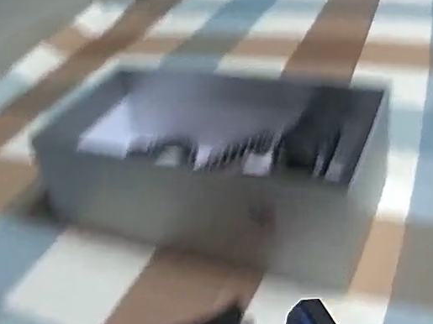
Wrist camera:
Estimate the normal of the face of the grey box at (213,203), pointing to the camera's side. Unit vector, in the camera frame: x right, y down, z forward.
[-0.42, 0.55, -0.72]

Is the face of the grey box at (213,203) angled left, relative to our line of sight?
Yes.

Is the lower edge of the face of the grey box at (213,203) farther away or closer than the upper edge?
Farther away.

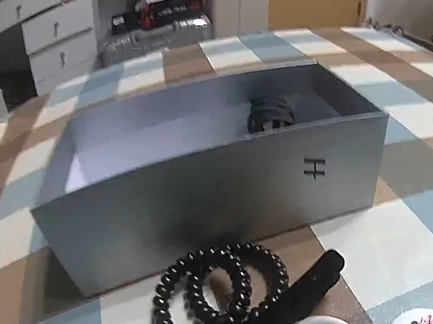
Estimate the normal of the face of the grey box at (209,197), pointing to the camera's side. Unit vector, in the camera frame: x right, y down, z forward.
[0.18, 0.50, -0.85]

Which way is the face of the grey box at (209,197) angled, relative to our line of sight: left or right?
Right.

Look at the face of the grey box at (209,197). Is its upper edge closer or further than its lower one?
Closer.

